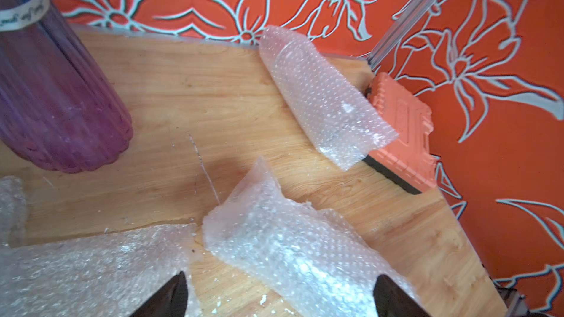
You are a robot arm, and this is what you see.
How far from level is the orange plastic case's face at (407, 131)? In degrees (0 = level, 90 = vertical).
1°
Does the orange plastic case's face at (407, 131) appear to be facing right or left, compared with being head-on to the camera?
Right
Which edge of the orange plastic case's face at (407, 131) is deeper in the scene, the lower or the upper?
The upper edge
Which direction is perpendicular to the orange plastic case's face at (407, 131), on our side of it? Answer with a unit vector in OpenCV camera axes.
x=0.40, y=-0.43, z=-0.81
